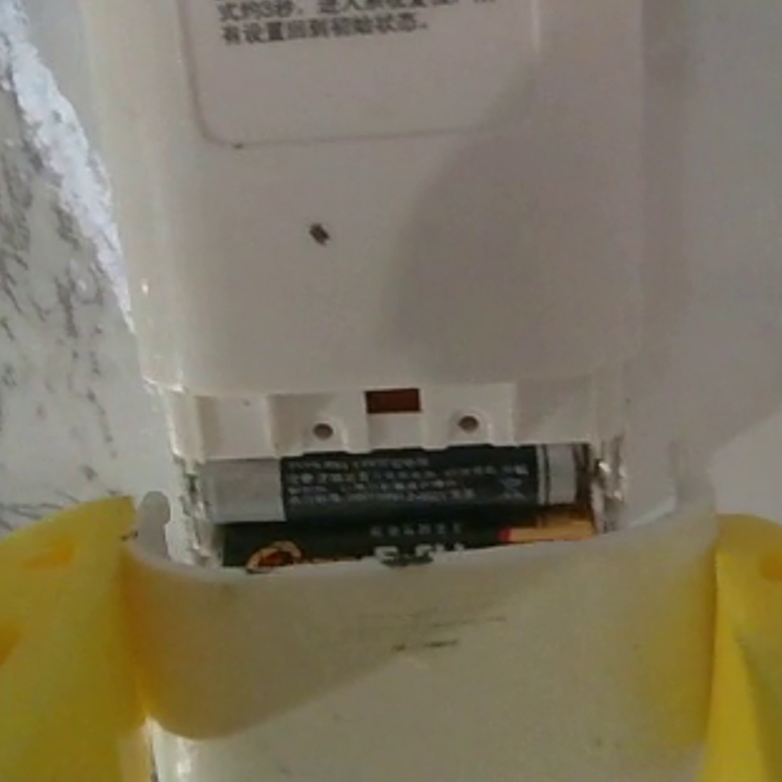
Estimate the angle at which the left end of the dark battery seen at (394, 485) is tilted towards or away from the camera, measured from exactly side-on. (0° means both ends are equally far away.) 3 degrees away
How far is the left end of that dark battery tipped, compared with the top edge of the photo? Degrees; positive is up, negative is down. -2
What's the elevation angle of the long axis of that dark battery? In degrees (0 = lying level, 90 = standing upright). 0 degrees
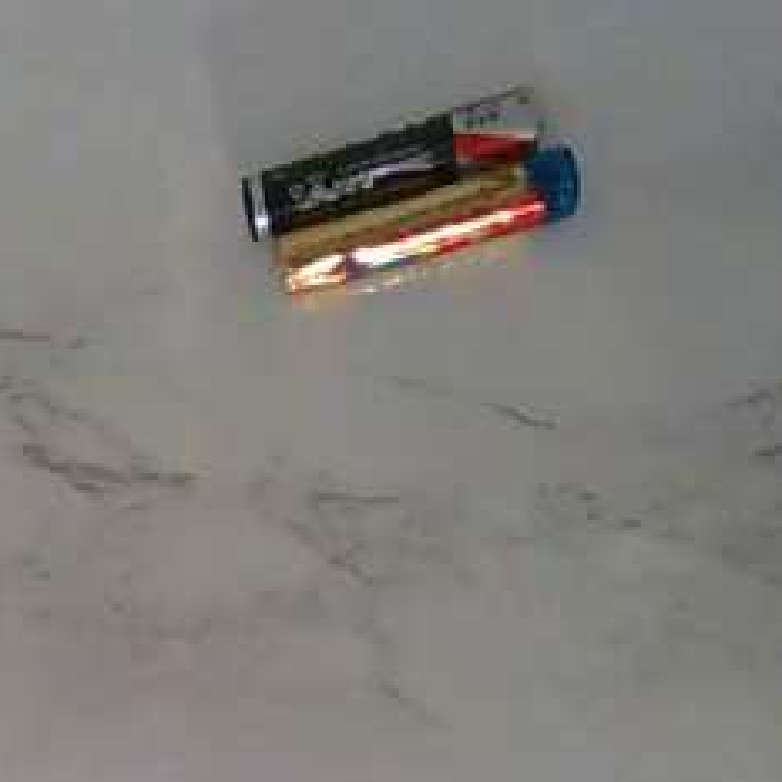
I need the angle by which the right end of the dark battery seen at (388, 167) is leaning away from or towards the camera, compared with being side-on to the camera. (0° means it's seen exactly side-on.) 3 degrees away
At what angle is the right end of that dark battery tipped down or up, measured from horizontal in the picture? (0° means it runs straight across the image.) 18 degrees up
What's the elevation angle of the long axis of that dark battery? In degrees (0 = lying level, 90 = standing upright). 1 degree
